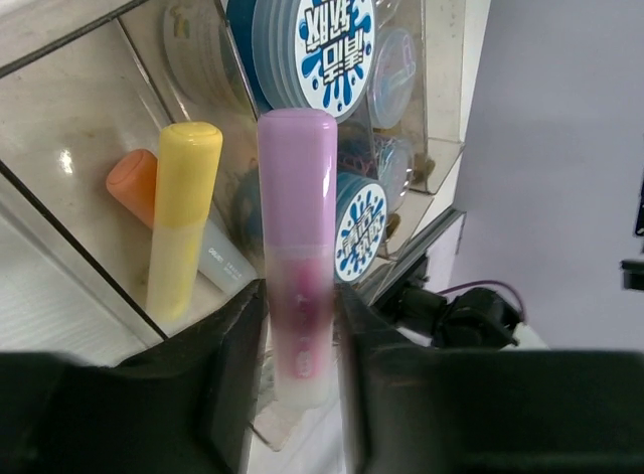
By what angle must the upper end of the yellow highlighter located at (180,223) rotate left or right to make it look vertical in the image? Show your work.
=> Ends: upper (195,120); lower (166,326)
Result: turn it left by 8°
